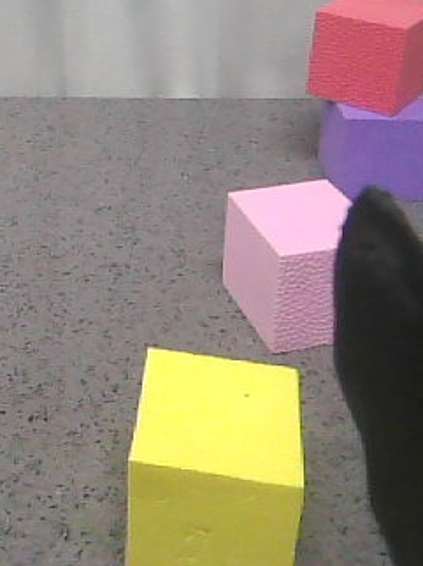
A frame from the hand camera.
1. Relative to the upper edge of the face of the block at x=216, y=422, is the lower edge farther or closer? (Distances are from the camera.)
Closer
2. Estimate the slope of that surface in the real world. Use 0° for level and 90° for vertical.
1 degree
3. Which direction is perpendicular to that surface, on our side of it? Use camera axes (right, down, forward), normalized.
(0.08, -0.81, -0.58)
